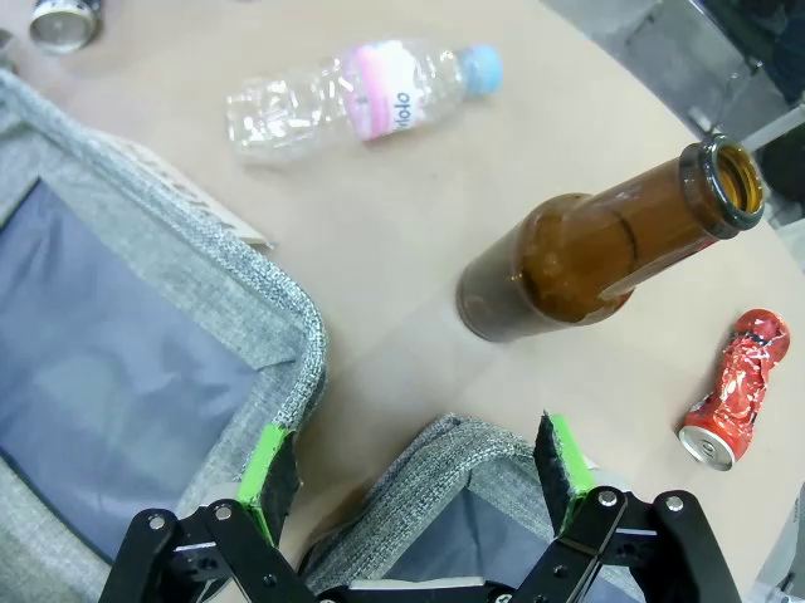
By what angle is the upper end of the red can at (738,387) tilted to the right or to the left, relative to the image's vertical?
21 deg right.
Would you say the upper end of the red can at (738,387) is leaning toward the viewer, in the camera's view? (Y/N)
N
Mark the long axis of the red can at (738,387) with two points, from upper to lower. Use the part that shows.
(765,309) and (704,463)
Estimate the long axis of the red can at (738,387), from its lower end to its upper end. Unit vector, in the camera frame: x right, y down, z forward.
x=0.63, y=-0.71, z=0.30
